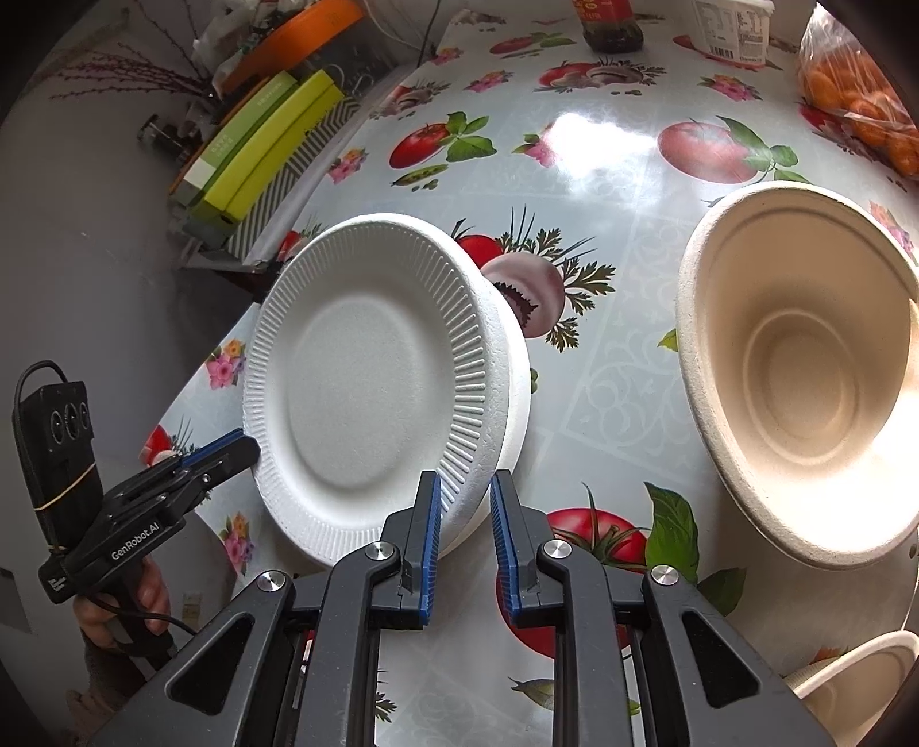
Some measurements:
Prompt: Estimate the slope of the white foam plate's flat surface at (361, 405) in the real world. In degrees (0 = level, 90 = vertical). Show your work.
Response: Normal (right, down, forward): (-0.45, -0.15, -0.88)
Up: (-0.46, -0.33, -0.82)
Result: 11 degrees

